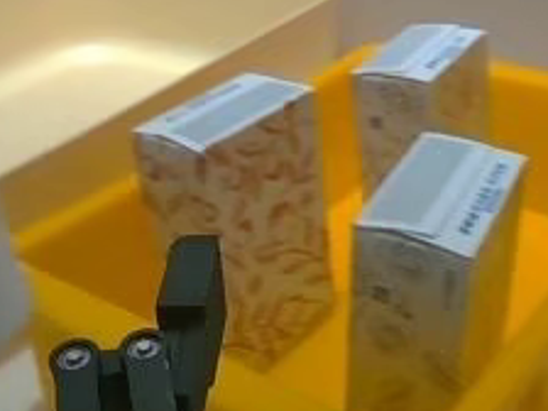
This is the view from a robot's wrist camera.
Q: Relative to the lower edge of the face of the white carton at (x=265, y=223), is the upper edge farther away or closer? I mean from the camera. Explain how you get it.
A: Normal (right, down, forward): [0.74, 0.23, -0.63]
Result: closer
